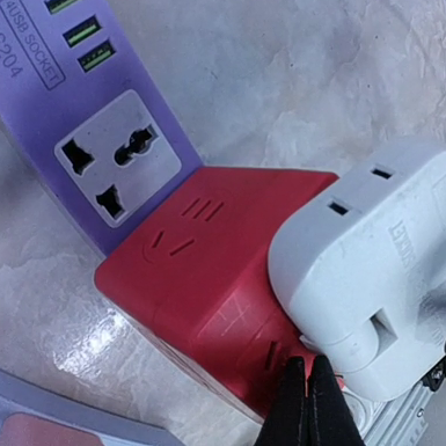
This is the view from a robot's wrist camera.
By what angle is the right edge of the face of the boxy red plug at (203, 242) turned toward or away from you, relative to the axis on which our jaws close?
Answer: 22° toward me
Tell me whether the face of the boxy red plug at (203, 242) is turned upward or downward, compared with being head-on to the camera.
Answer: Upward
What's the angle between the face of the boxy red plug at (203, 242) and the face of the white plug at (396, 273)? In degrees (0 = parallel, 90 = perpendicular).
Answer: 86°
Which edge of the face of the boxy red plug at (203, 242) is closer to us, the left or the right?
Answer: The right edge
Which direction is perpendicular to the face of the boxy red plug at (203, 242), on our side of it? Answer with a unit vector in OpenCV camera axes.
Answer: x=-0.49, y=-0.72, z=-0.50
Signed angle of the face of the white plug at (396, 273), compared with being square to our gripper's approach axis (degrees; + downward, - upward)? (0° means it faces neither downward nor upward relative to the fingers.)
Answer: -10
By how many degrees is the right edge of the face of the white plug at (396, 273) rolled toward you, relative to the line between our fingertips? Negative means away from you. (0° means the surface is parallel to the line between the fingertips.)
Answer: -26
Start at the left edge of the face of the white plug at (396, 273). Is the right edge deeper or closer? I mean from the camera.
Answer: Deeper
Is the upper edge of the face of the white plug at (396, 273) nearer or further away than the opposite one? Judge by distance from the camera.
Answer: Nearer
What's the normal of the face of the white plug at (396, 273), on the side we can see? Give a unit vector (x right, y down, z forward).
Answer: x=0.27, y=0.35, z=-0.90
